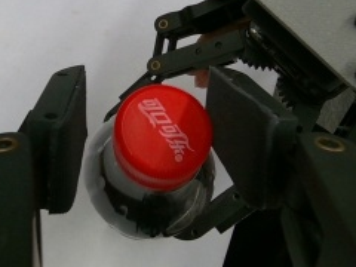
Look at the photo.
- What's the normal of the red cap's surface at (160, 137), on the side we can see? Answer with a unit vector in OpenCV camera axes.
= x=0.22, y=-0.33, z=-0.92
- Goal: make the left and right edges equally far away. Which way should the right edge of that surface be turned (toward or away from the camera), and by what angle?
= turn it toward the camera by 11°
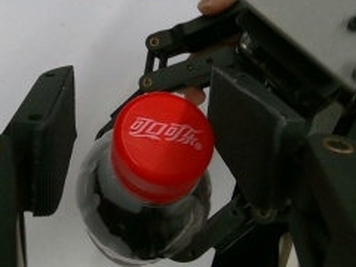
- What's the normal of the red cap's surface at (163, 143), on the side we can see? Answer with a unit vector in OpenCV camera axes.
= x=0.26, y=-0.46, z=-0.85
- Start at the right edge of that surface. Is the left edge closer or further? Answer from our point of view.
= closer
